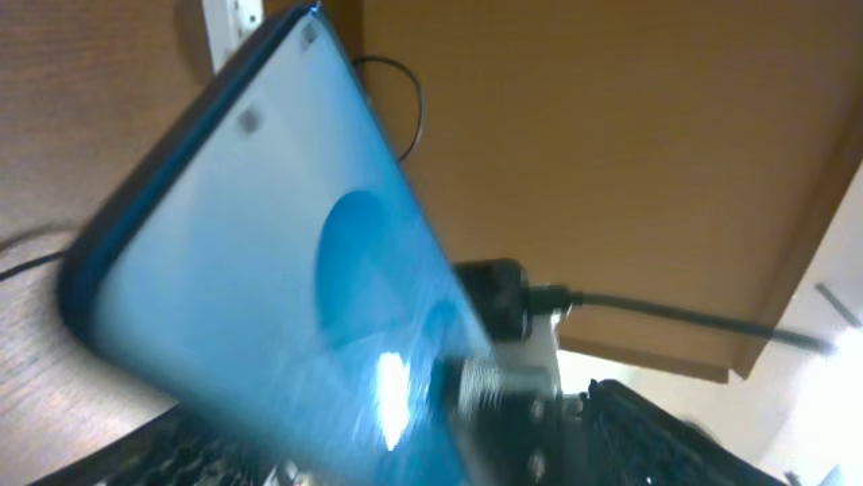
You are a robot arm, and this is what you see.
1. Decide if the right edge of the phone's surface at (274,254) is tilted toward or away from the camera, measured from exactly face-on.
away from the camera
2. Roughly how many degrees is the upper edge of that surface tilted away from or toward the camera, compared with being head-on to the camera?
away from the camera by 6 deg
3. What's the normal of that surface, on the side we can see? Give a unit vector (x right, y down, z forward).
x=0.93, y=-0.08, z=-0.35
